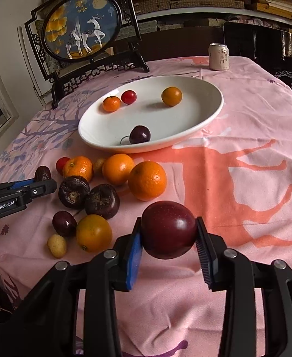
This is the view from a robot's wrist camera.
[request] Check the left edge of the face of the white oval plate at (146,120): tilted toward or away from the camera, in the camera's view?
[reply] Away from the camera.
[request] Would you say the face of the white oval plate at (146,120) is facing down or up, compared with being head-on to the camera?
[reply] Up.
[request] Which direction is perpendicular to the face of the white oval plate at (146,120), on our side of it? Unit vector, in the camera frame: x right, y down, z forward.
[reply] x=-0.24, y=-0.60, z=-0.76
